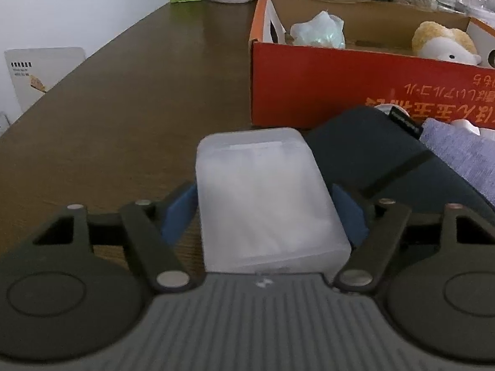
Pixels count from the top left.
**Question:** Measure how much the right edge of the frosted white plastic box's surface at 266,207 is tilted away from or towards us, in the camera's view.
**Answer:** 1 degree towards

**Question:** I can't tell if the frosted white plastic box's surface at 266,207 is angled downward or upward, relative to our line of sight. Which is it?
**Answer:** Up

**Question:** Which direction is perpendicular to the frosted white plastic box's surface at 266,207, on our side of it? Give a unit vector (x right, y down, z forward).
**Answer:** x=-0.05, y=-0.68, z=-0.73

